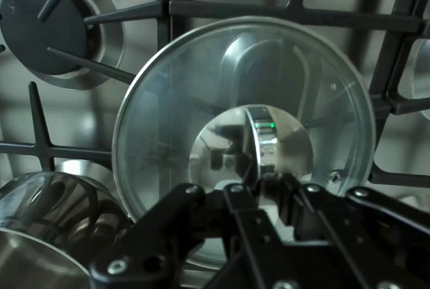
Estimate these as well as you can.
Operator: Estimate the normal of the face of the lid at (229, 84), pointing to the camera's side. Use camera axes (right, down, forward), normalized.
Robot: [0.11, 0.33, -0.94]
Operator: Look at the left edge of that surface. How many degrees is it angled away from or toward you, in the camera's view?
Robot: toward by 9°
